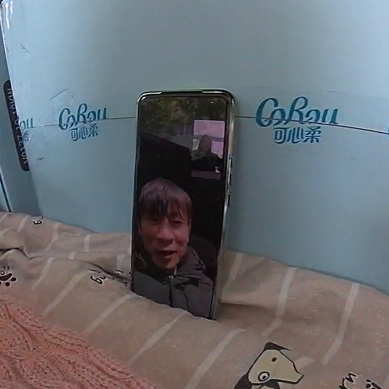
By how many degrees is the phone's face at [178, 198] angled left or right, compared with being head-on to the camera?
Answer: 32° left
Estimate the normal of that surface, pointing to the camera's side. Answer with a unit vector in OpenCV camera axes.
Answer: (-0.49, 0.06, -0.87)
